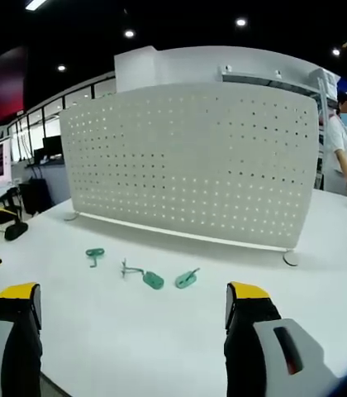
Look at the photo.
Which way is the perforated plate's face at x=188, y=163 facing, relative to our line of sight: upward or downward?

Down.

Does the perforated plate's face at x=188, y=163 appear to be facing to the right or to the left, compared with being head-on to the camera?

Left.

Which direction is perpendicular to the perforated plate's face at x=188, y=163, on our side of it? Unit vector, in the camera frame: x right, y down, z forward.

(-0.28, 0.35, -0.89)

